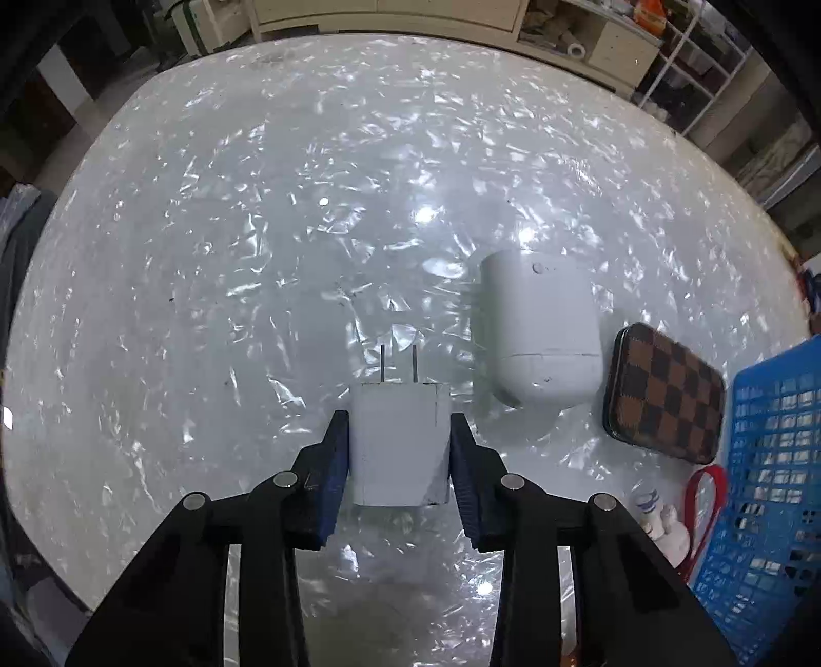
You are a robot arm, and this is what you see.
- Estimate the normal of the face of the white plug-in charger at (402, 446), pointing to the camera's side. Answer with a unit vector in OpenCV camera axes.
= x=0.01, y=-0.20, z=-0.98
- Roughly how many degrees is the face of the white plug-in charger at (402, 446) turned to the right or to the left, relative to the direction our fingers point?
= 2 deg to the left
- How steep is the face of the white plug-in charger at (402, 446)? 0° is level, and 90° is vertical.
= 4 deg
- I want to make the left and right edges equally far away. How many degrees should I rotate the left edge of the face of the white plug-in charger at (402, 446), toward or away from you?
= turn it 1 deg toward me
